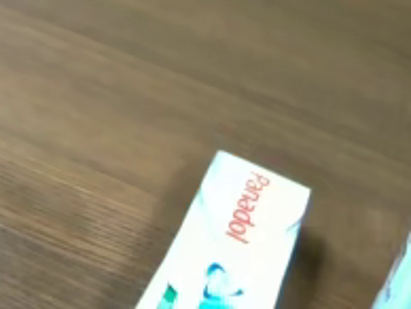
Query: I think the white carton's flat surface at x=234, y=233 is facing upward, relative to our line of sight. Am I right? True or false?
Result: true
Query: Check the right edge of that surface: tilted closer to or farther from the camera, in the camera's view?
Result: farther
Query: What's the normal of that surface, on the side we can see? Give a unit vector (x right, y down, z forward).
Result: [0.24, -0.74, -0.63]
